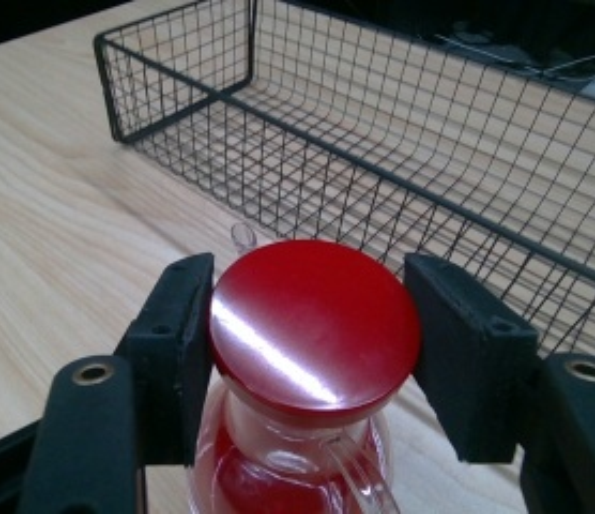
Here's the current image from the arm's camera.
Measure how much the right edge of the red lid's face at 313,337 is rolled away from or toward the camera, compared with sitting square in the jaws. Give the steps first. Normal (right, down, forward): (0.09, -0.65, -0.76)
Line between the fingertips: (1.00, 0.01, 0.08)
Result: 2 deg away.
